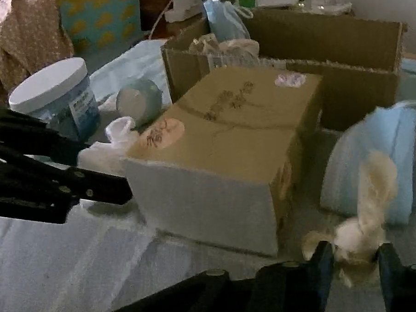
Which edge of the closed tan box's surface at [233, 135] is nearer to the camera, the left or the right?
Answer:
Right.
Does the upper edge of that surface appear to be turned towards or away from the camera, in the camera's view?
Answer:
Away.
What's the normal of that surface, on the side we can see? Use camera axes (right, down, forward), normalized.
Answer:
x=-0.17, y=-0.78, z=-0.60
